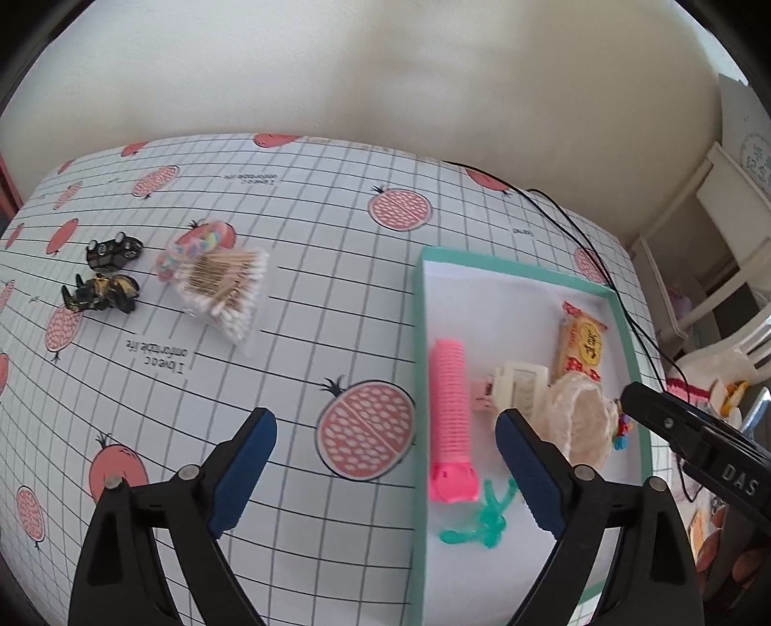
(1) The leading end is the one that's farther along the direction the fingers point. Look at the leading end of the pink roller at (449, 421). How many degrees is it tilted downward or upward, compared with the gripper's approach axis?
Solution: Upward by 46 degrees
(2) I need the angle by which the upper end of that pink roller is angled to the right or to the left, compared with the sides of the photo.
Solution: To the left by 1 degree
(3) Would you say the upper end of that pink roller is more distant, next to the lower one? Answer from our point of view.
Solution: Yes
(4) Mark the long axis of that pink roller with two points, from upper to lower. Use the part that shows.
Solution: (445, 338) and (450, 503)
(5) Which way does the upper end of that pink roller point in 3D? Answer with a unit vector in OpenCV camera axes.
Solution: (0.04, -0.85, 0.53)
